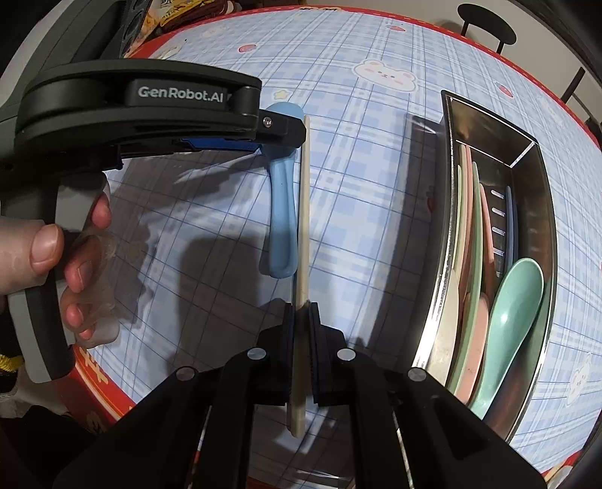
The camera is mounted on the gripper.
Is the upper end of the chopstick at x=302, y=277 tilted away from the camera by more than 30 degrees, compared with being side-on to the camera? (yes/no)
no
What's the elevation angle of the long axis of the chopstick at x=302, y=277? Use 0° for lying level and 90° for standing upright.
3 degrees
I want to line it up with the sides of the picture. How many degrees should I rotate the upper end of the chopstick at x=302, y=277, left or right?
turn it 1 degree left
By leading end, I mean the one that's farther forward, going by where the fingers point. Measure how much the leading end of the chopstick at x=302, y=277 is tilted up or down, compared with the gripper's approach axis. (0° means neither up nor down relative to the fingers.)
59 degrees up
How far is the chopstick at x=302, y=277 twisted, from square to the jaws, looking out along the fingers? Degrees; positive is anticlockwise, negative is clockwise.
-1
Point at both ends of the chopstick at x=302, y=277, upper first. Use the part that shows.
x=305, y=115 and x=298, y=437
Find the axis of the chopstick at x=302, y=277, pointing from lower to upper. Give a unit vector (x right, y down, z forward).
(0.02, -0.95, 0.31)
